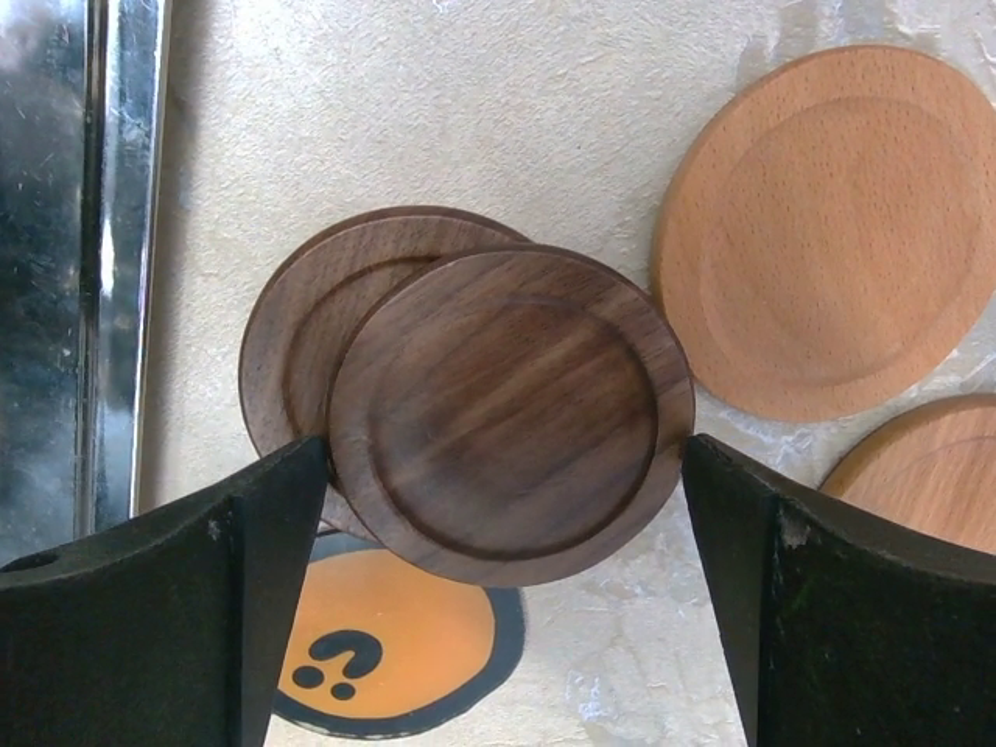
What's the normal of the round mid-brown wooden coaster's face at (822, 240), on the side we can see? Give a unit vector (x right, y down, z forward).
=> x=0.06, y=0.35, z=-0.94
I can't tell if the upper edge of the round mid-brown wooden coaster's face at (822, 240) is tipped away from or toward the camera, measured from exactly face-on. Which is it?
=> Toward.
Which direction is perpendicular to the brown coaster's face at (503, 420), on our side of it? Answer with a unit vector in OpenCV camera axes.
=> x=0.10, y=0.34, z=-0.94
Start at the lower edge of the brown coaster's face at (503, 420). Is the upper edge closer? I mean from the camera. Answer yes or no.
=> Yes.
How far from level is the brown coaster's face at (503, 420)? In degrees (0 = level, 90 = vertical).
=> 4°.
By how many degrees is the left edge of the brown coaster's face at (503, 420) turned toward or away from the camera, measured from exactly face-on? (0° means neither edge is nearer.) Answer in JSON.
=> {"direction": "toward", "degrees": 7}
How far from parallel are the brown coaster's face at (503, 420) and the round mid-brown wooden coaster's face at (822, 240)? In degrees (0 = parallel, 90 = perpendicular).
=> 2°.
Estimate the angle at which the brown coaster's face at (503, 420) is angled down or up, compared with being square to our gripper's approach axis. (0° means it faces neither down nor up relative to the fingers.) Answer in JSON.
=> {"direction": "up", "degrees": 31}
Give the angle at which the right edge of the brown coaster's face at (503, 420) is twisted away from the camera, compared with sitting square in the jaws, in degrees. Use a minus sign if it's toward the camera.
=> 7
